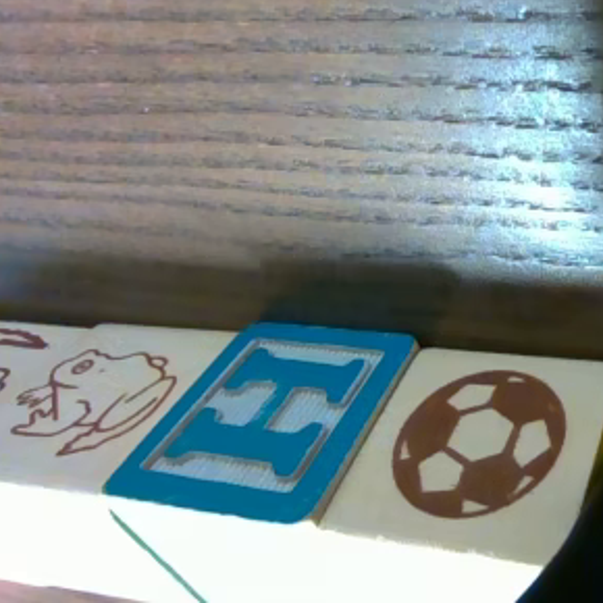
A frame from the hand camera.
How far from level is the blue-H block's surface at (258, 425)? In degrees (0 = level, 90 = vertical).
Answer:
83 deg
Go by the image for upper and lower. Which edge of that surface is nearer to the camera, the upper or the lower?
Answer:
lower
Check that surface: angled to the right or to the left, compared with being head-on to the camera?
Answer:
left
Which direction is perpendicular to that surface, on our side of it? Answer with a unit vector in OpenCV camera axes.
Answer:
(-0.44, -0.65, -0.62)
